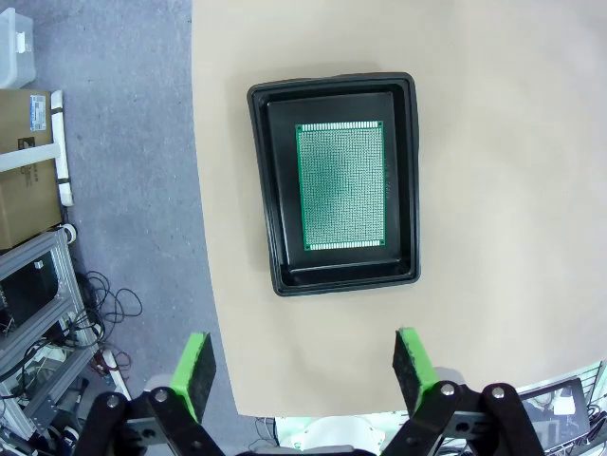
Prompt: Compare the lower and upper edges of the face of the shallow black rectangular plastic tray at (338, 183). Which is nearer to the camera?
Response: Upper

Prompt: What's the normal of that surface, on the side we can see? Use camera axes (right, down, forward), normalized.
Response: x=-0.02, y=0.30, z=-0.95

